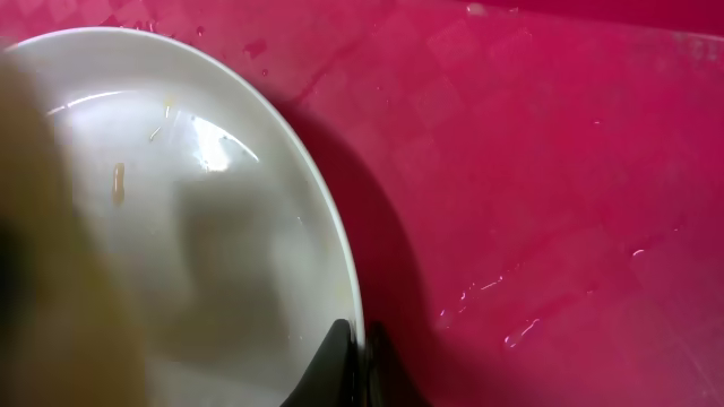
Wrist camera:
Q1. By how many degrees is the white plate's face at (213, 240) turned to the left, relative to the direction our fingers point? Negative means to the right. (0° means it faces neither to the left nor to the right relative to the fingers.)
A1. 14

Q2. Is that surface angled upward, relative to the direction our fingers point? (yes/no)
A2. Yes

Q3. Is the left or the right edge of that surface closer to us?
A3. The right edge

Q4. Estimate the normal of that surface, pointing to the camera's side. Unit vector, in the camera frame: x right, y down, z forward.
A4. [-0.21, -0.04, -0.98]

